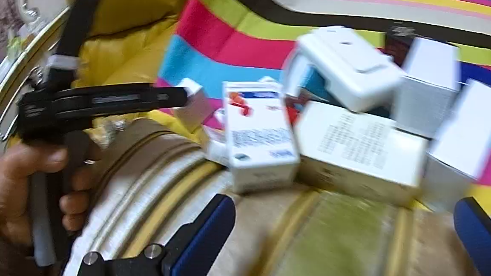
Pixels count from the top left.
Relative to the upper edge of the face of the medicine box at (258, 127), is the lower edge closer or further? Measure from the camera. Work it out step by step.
Normal (right, down, forward): (0.02, -0.52, -0.85)
Result: Closer.
